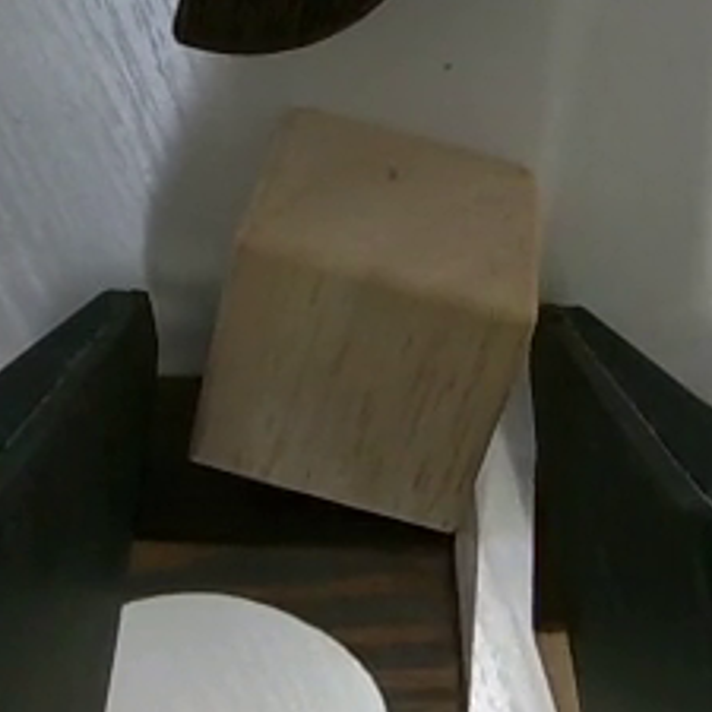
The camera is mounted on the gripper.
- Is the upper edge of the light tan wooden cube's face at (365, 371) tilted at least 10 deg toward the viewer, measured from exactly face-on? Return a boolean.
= True
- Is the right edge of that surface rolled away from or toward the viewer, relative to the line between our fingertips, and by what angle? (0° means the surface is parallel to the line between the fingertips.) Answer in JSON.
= {"direction": "toward", "degrees": 10}
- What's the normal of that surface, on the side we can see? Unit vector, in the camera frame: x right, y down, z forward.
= x=-0.17, y=0.48, z=-0.86
